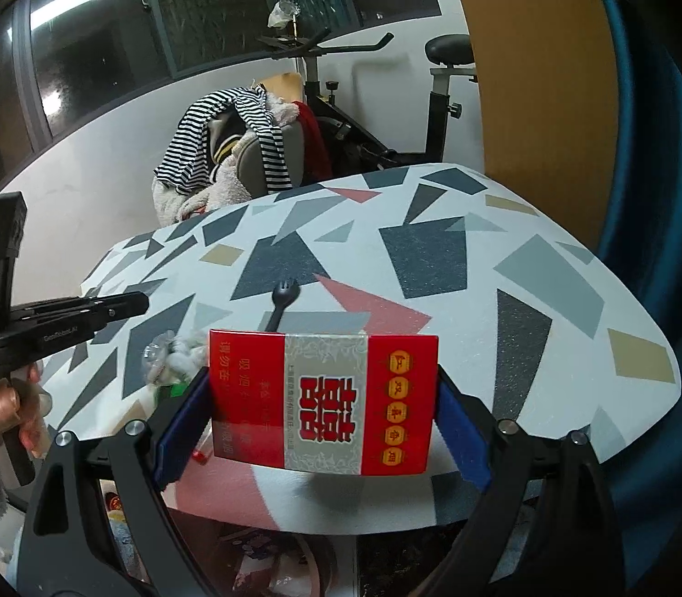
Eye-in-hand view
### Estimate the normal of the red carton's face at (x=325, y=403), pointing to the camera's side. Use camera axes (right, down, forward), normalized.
(-0.07, -0.15, -0.99)

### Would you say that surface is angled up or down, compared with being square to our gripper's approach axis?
Up.

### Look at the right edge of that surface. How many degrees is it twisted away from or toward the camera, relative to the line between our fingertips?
Toward by 8 degrees.

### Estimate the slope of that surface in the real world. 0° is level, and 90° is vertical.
40 degrees.

